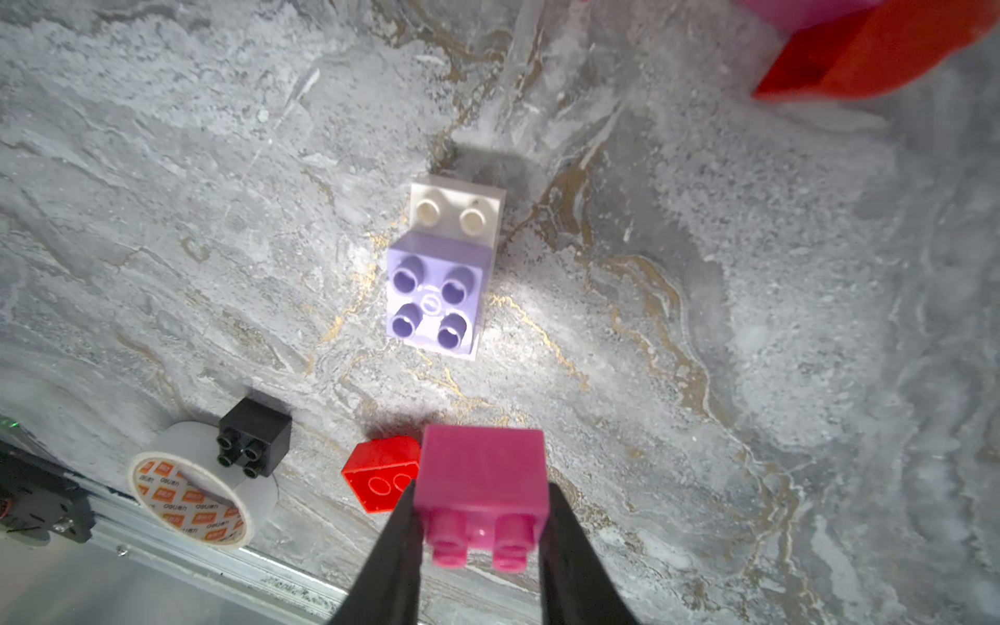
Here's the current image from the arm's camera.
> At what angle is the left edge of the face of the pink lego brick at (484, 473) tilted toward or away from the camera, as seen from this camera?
Toward the camera by 1°.
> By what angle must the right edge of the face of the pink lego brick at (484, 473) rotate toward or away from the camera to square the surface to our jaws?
Turn it toward the camera by 1°.
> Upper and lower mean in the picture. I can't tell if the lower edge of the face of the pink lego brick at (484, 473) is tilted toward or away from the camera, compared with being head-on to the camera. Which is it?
Toward the camera.
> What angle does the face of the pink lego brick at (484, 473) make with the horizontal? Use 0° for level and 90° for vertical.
69°.
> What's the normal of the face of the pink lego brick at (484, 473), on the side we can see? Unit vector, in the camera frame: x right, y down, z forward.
[0.05, -0.66, -0.75]
